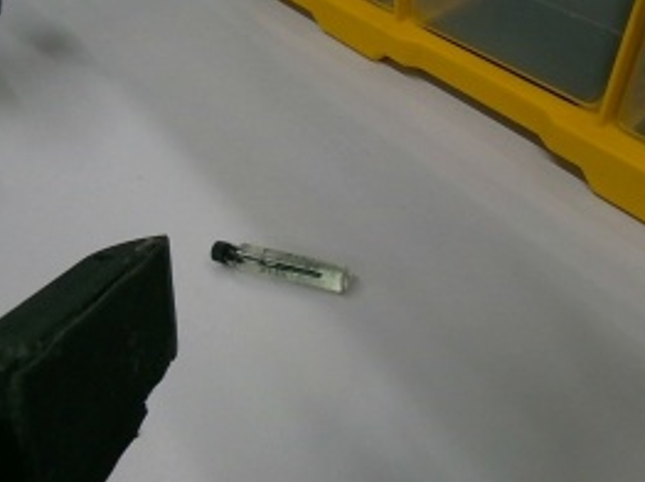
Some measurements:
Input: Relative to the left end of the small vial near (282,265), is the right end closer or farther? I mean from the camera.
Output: Closer
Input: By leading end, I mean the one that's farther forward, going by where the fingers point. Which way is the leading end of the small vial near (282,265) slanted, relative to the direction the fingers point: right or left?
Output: Left
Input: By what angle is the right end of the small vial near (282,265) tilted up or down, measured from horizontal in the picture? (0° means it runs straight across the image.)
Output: 14° down
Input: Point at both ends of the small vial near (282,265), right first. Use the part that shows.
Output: (350,282) and (212,248)
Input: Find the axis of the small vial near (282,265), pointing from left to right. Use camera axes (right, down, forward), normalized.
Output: x=0.93, y=0.22, z=-0.29
